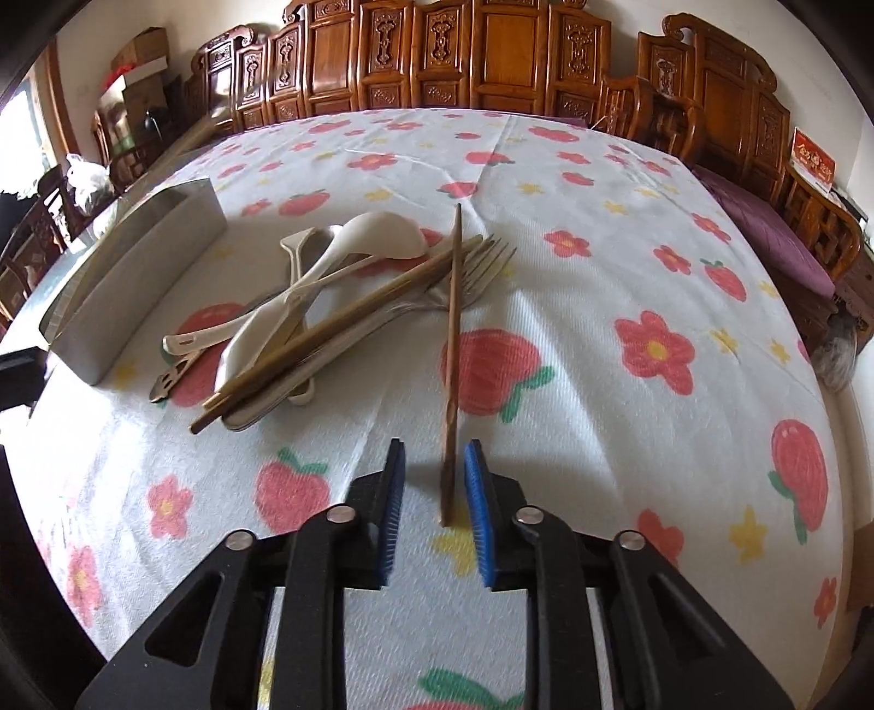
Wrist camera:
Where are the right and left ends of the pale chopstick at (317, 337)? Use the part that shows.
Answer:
(454, 257) and (188, 427)
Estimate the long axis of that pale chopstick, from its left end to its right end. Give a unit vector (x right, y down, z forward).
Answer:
[0.71, -0.53, 0.47]
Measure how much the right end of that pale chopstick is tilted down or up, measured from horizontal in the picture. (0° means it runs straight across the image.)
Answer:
up by 33°
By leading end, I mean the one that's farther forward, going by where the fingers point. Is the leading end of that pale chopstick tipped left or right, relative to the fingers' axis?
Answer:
right
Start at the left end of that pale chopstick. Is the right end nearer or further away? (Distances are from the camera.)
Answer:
further away
